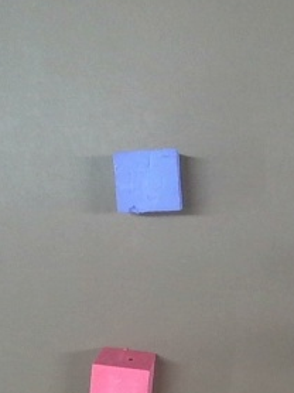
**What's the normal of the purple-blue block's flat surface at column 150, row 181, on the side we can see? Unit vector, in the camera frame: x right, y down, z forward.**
x=-0.11, y=0.02, z=-0.99

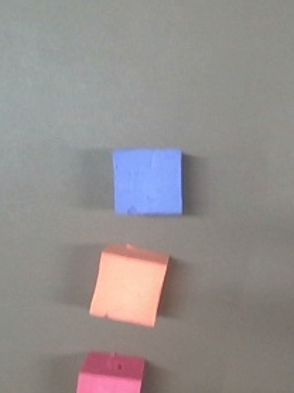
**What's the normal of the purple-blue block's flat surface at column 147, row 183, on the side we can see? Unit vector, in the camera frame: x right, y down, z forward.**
x=-0.04, y=0.07, z=-1.00

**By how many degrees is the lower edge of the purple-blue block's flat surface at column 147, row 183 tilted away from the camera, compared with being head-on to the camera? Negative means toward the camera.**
3

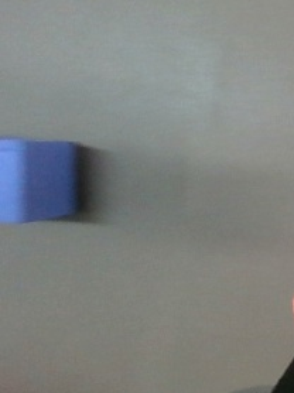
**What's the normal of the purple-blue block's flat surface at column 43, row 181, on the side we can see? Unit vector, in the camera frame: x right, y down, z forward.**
x=0.89, y=0.05, z=-0.45

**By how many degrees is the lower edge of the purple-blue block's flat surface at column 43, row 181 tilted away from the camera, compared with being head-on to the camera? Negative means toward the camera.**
4

